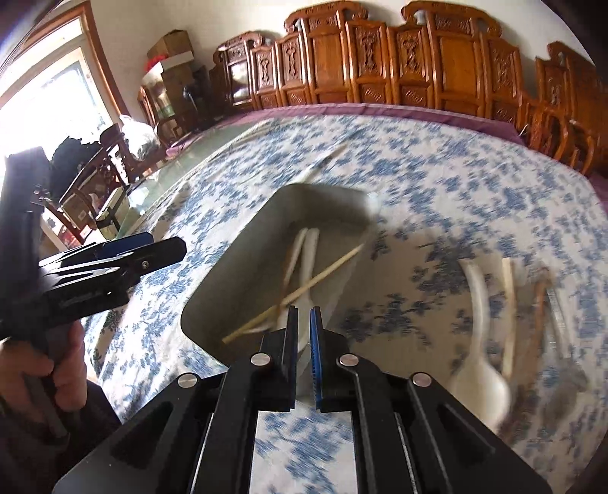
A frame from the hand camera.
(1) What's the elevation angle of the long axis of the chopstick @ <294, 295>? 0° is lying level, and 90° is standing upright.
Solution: 2°
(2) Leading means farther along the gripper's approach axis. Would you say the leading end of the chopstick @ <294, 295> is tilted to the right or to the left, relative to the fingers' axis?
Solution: to the right
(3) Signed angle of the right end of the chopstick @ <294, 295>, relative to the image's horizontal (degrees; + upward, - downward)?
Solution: 35
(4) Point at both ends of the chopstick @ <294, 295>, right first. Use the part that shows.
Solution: <364, 245> and <223, 342>
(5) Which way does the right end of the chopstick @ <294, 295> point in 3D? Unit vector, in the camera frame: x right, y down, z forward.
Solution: x=0.81, y=-0.54, z=0.21
